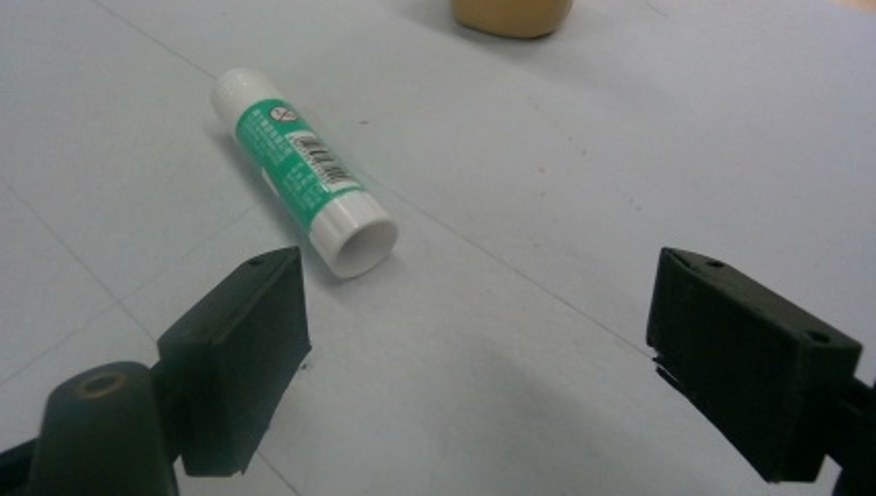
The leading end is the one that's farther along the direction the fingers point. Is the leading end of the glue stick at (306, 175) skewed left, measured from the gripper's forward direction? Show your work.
Ends: upper (224, 74); lower (377, 263)
Axis, lower to upper (right, down, forward): [-0.62, -0.69, 0.38]
Fingers: [-0.01, -0.30, 0.96]
Result: yes
